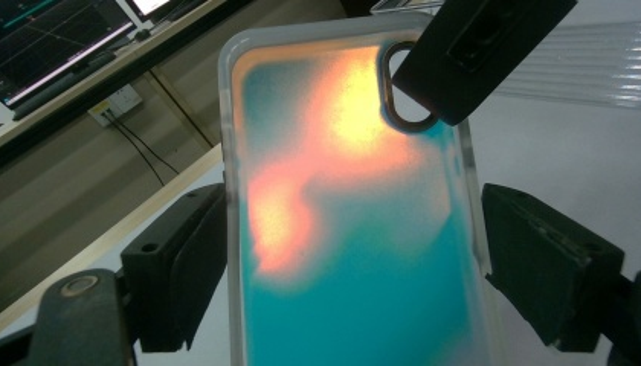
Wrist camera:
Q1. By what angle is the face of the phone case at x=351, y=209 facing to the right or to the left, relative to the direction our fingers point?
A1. 1 degree left

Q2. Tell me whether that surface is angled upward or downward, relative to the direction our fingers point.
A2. up

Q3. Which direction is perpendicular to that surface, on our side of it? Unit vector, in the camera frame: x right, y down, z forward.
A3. [-0.02, -0.18, -0.98]

